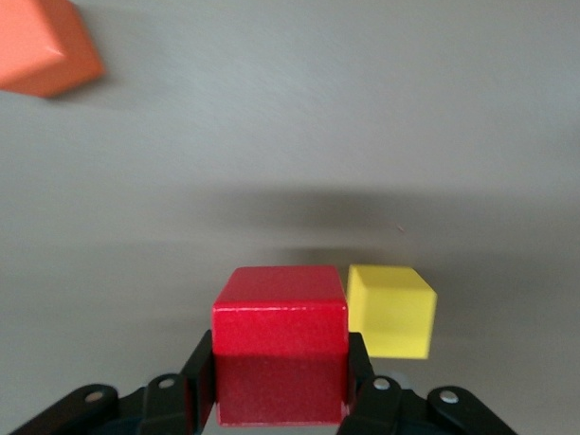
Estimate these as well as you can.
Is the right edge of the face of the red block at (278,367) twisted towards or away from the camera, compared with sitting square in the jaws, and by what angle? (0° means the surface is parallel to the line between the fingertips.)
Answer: 0°
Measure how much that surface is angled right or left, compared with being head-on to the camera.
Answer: left by 5°
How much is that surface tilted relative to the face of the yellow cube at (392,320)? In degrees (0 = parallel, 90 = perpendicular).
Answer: 5°
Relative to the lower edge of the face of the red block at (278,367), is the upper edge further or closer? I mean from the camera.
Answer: closer
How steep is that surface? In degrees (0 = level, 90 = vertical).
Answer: 7°
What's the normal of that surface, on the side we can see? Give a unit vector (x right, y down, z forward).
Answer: (-0.05, 0.10, -0.99)
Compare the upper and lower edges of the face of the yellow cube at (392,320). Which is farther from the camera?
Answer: the lower edge
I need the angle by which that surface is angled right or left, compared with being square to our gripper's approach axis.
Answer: right by 2°
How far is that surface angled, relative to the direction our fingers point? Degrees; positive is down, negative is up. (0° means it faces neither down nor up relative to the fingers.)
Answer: 4
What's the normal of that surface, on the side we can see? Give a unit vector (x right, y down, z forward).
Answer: (0.00, 0.17, -0.99)
